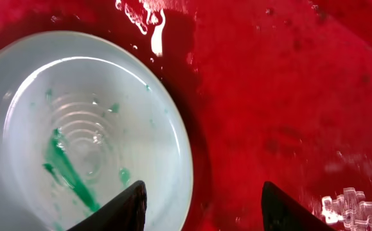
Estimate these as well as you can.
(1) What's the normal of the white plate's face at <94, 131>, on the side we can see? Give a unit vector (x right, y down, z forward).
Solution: x=-0.22, y=0.11, z=-0.97
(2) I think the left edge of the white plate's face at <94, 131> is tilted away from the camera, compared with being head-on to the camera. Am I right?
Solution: yes
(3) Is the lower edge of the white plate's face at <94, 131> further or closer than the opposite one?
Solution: further
